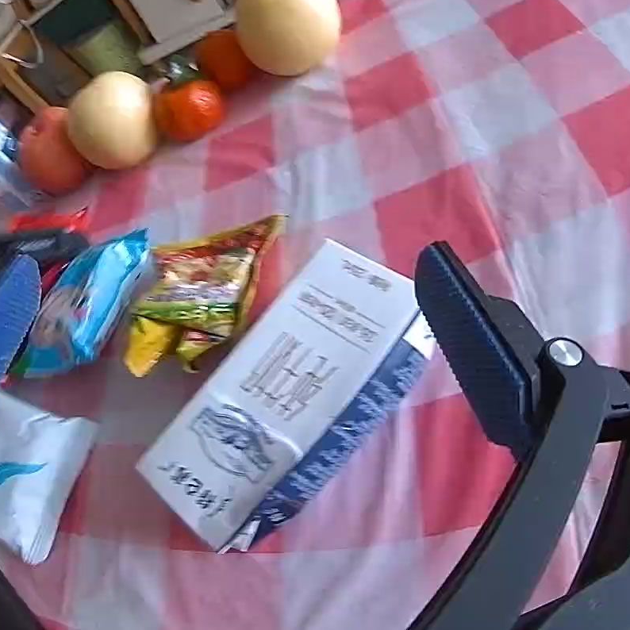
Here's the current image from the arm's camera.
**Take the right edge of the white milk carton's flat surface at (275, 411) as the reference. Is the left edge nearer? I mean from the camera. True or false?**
False.

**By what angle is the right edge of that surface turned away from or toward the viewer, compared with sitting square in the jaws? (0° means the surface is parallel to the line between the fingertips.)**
Toward by 28 degrees.

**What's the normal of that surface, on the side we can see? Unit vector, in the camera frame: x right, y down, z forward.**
[-0.32, -0.34, -0.88]

